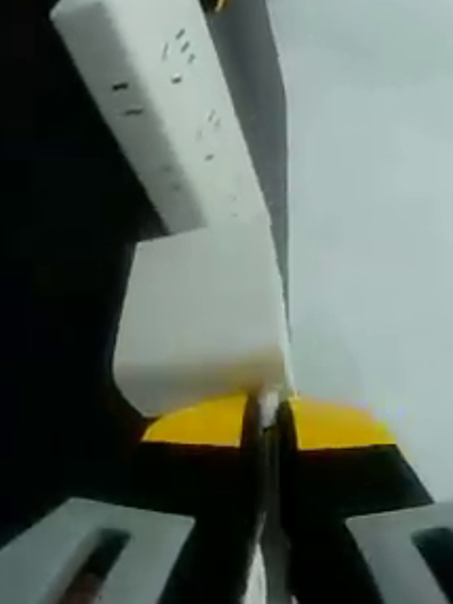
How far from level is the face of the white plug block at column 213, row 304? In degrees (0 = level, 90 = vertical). 90°
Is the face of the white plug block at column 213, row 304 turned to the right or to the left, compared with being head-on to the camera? To the left
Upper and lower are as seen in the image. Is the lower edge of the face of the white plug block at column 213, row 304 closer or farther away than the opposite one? Closer
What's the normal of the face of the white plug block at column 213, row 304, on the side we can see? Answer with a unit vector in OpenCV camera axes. (-0.25, -0.58, -0.78)
